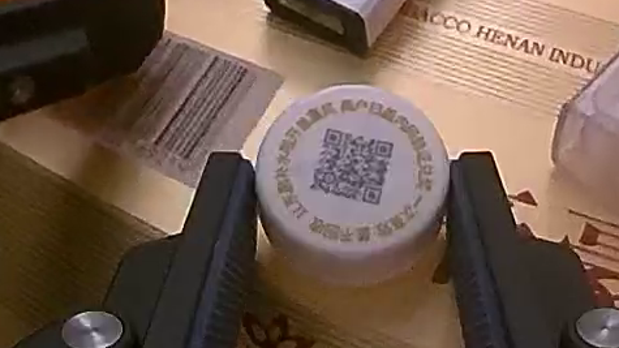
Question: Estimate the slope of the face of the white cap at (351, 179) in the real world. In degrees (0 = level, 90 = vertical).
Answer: 5°

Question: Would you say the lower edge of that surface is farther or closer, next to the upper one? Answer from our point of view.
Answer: Closer

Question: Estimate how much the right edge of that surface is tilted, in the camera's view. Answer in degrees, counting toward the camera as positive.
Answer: 3

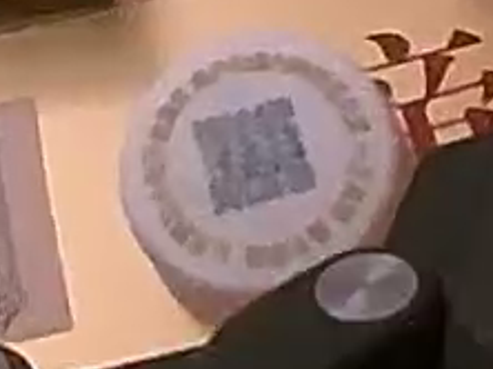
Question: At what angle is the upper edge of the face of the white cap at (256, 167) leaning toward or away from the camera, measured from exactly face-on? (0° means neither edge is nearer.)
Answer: Away from the camera by 23°

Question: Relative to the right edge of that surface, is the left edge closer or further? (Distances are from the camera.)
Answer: Further

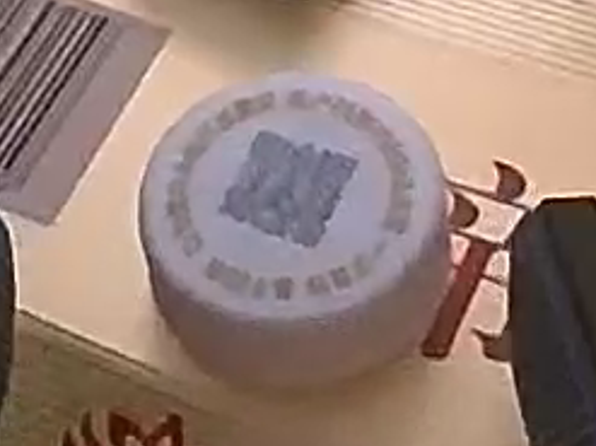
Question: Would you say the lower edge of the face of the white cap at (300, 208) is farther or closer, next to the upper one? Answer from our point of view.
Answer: Closer

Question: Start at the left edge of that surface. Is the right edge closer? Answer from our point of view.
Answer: Yes

